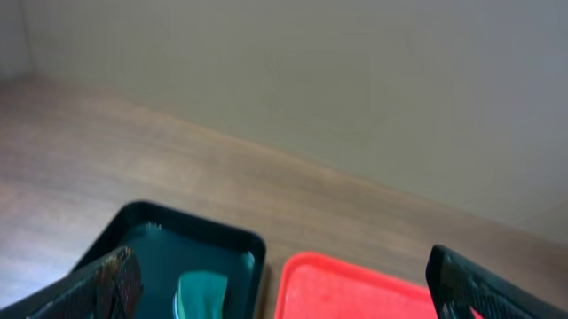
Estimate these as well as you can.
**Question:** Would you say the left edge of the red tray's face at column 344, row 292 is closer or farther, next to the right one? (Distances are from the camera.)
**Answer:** Closer.

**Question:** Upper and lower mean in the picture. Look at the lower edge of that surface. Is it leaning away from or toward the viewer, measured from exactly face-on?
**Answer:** Toward the viewer.

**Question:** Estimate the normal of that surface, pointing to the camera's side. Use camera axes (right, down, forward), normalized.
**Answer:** [0.29, -0.77, -0.57]

